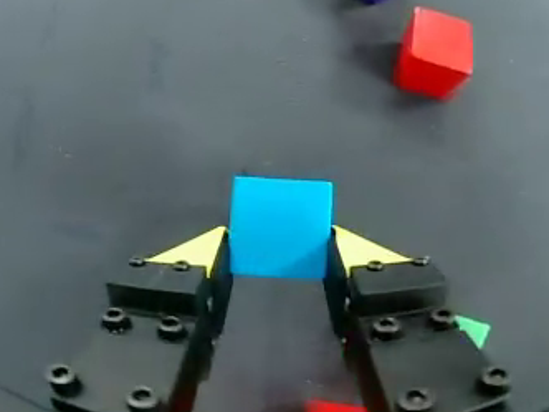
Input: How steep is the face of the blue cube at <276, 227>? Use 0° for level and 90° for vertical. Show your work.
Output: Normal (right, down, forward): x=-0.07, y=-0.17, z=-0.98
Up: x=-0.02, y=-0.11, z=-0.99
Result: 4 deg.
